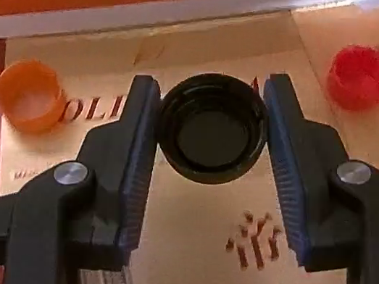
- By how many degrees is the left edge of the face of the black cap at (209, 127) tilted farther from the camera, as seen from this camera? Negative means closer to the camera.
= 0
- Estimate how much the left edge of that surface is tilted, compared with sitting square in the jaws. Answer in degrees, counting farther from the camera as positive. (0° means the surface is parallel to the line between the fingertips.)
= 0
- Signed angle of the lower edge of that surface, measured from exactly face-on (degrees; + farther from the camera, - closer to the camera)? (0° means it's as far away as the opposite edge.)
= -4
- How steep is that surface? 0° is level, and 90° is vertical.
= 19°.
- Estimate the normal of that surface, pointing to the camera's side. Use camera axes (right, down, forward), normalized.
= x=-0.05, y=-0.04, z=-1.00
